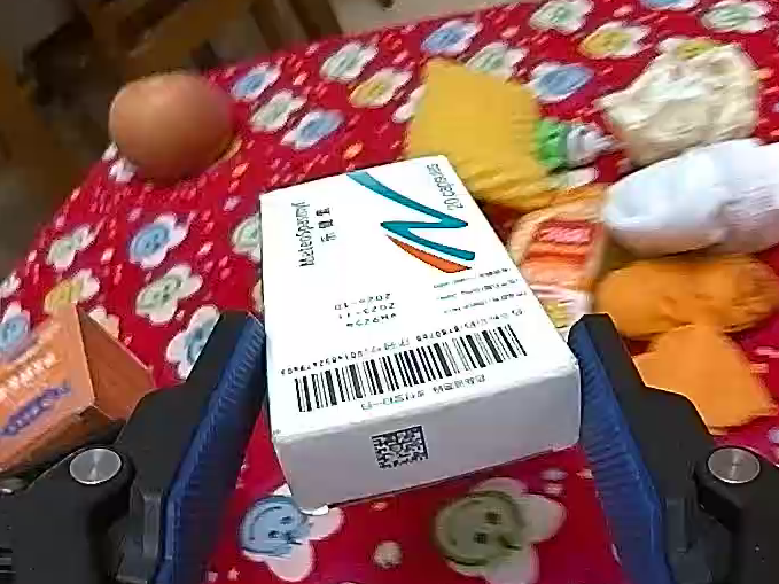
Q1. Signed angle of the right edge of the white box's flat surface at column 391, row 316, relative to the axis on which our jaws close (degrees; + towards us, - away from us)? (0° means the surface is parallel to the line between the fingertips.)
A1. 7

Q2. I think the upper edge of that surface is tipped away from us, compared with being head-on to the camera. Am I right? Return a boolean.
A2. True

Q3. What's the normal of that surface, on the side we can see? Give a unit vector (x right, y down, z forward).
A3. x=-0.15, y=-0.80, z=-0.58

